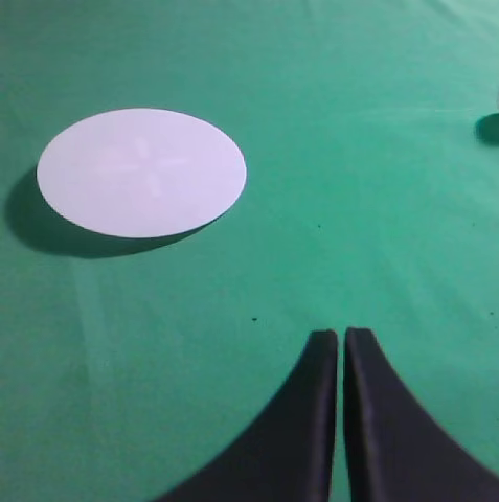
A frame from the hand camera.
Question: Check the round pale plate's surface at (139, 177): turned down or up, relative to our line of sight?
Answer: up

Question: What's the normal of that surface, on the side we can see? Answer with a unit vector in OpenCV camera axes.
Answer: (0.02, -0.64, -0.77)

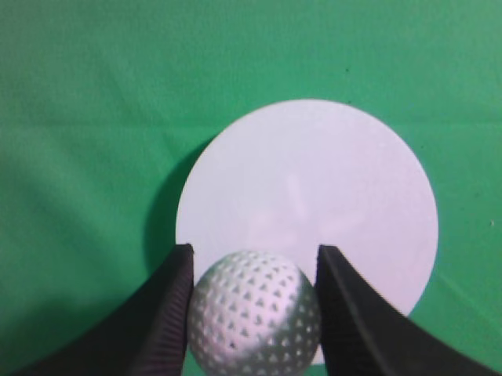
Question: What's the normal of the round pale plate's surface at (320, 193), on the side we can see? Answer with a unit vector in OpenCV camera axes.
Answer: (-0.05, 0.10, -0.99)

